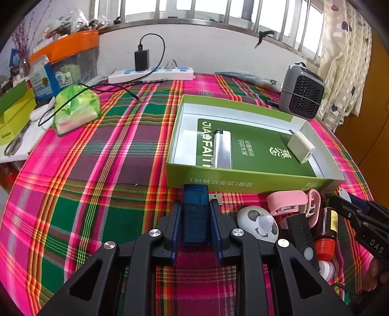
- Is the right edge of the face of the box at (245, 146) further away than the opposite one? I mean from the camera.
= Yep
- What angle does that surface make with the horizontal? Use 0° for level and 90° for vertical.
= 1 degree
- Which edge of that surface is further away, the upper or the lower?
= The upper edge
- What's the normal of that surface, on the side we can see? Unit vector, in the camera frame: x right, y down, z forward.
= (0.10, -0.68, -0.73)
